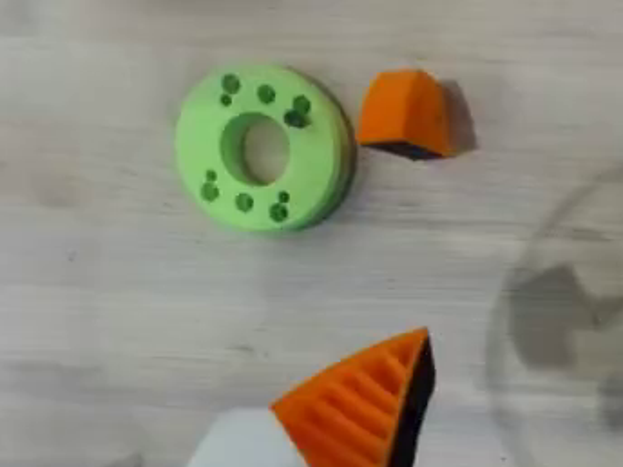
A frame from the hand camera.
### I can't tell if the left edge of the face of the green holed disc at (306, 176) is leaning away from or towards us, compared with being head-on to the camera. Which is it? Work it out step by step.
Normal (right, down, forward): [-0.42, 0.04, -0.91]
Result: Away.

